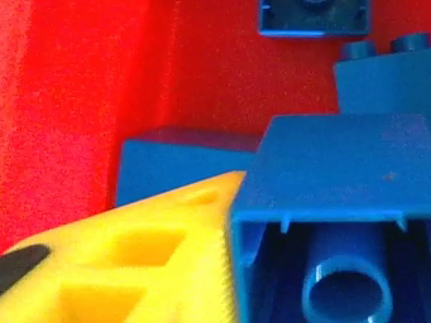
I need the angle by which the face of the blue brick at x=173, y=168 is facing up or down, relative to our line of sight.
9 degrees down
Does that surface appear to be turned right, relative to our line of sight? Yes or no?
No
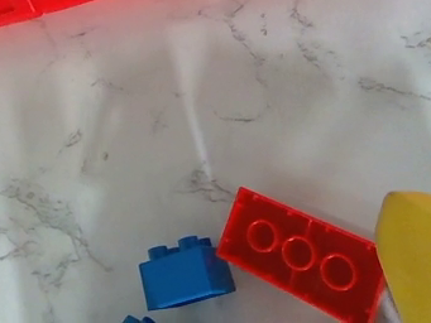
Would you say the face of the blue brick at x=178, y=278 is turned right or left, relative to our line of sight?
Left
